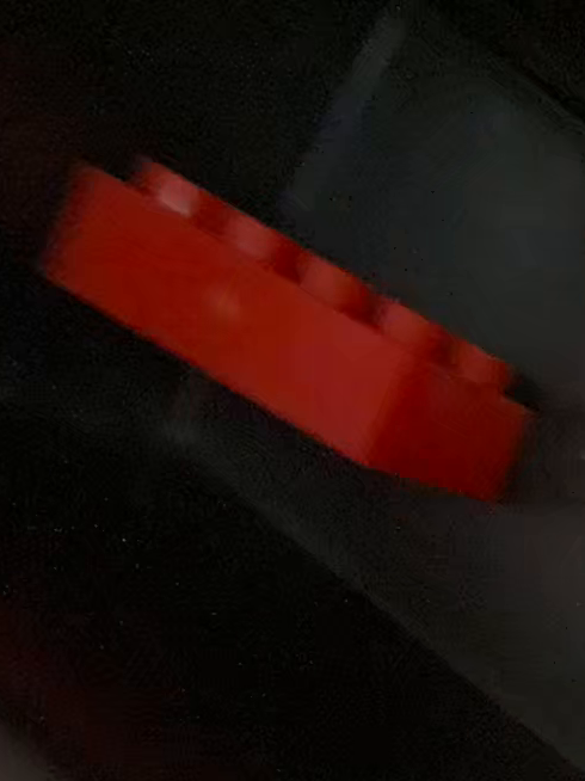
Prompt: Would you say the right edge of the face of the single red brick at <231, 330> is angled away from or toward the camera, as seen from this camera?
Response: toward

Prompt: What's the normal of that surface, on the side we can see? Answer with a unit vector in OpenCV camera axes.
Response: x=-0.68, y=-0.18, z=-0.71

